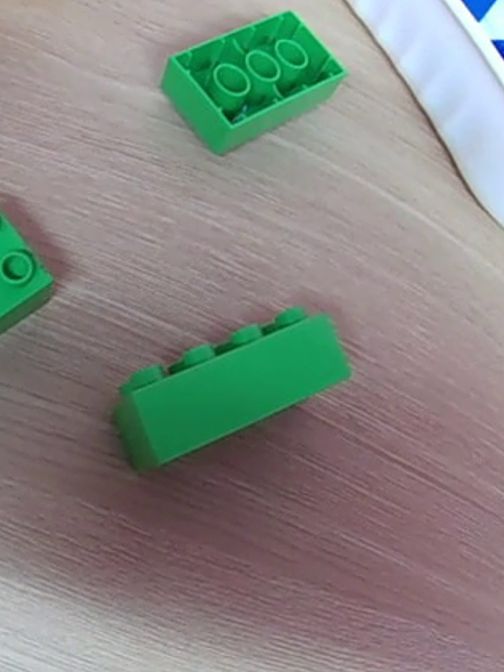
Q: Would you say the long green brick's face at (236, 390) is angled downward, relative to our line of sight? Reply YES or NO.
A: NO
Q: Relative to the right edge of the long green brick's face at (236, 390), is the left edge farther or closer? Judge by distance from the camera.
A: closer
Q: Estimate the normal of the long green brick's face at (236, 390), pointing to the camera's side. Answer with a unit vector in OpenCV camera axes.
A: x=0.36, y=-0.23, z=-0.90
